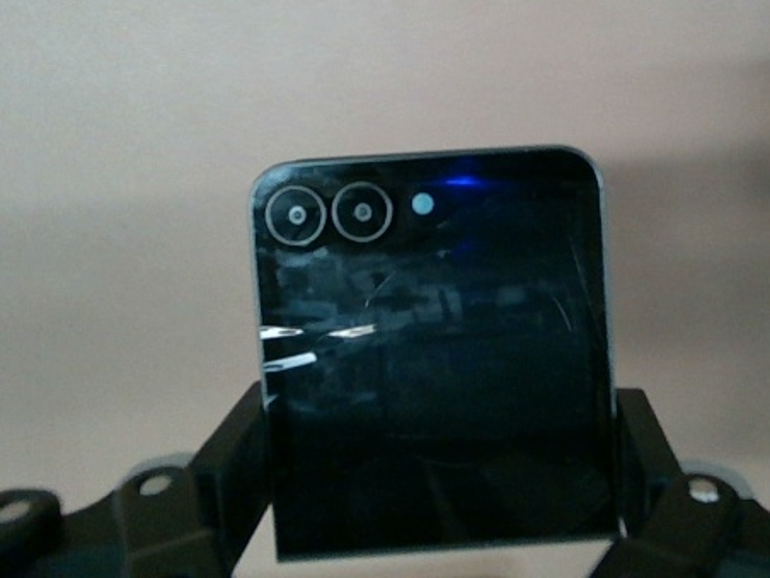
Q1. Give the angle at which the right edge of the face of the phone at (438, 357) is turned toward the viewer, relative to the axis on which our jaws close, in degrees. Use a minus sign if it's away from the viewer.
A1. -1

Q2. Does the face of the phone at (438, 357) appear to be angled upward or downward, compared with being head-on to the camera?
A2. Down

